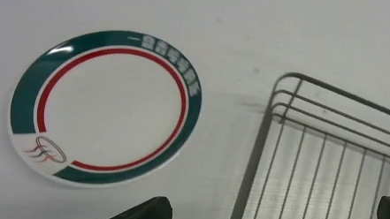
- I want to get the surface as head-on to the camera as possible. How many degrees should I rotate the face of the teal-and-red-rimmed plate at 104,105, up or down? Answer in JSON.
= {"turn": "down", "degrees": 18}
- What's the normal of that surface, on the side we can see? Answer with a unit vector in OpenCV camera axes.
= (-0.05, -0.29, -0.96)
